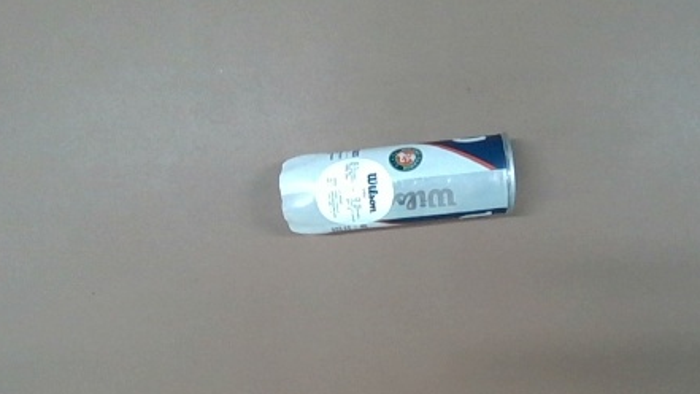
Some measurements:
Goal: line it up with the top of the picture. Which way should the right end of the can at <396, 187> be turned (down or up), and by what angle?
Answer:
turn it 8 degrees down
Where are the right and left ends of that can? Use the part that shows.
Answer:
<514, 171> and <281, 202>
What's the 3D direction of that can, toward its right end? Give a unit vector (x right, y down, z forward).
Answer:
x=0.99, y=-0.13, z=-0.10
